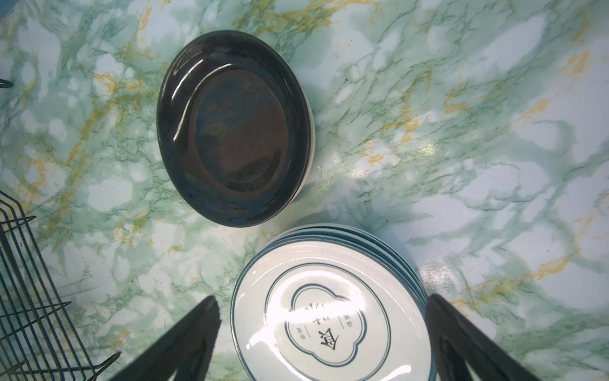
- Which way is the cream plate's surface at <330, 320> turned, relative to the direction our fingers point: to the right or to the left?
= left
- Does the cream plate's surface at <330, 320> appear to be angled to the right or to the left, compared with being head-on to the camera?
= left
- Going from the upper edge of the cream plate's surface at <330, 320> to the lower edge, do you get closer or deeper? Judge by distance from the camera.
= deeper
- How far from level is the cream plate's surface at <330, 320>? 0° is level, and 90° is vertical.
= 1 degree
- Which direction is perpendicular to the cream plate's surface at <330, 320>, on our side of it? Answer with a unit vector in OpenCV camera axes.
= [-0.32, 0.20, -0.93]
